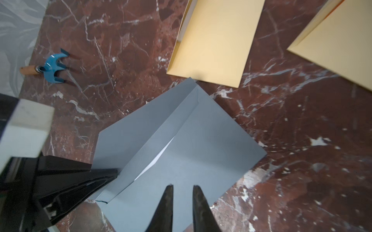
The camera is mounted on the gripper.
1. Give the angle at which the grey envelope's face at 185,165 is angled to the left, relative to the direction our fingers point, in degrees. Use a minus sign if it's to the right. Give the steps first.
Normal (right, down, forward): [-0.28, -0.06, -0.96]
Fingers: [-0.02, -0.44, 0.90]
Result: 20
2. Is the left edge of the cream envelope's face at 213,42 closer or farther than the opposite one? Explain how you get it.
Normal (right, down, forward): [-0.34, -0.12, -0.93]
Result: farther
